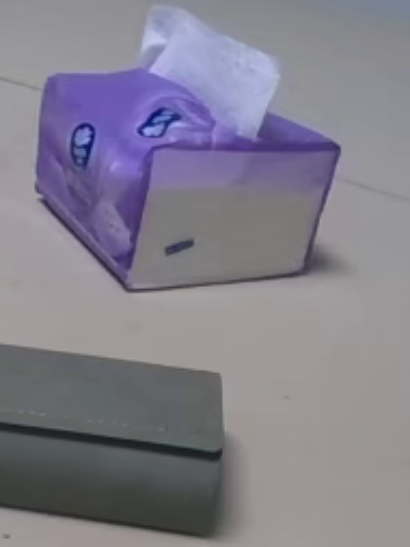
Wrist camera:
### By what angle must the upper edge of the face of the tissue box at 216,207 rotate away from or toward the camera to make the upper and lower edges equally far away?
turn it 22° away from the camera

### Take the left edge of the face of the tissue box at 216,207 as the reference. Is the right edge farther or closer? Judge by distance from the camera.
farther

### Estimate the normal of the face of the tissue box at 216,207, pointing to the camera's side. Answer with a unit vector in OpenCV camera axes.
[0.47, 0.38, -0.80]

